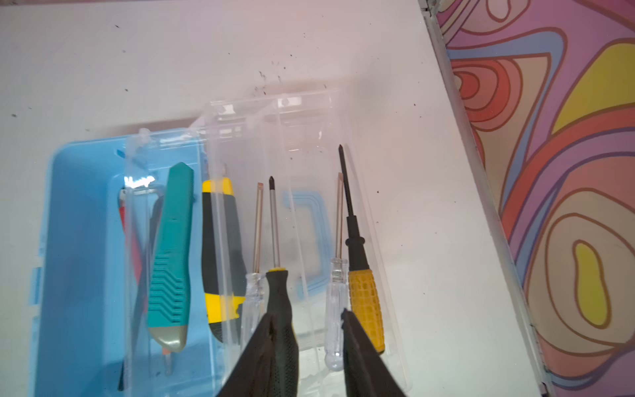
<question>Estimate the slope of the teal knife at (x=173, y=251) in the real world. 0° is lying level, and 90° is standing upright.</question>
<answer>3°.</answer>
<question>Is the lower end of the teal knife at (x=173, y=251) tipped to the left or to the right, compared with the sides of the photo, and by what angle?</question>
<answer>5° left.</answer>
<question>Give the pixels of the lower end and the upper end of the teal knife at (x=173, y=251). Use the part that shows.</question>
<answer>(x=163, y=355) and (x=182, y=162)</answer>
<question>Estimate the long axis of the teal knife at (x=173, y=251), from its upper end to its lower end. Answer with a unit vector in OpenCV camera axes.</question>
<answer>[0.08, 0.96, -0.28]</answer>
